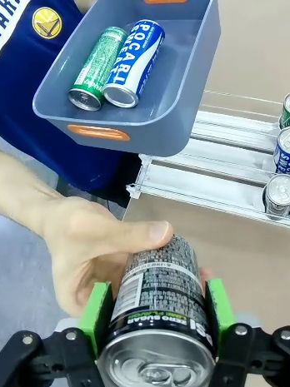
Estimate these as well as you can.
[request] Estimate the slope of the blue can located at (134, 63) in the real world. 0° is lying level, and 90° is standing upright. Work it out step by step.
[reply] Ends: upper (152, 20); lower (118, 106)
Axis, lower to upper (right, down, forward): (0.28, -0.95, 0.14)
Up: (-0.30, -0.31, -0.90)
Result: 4°.
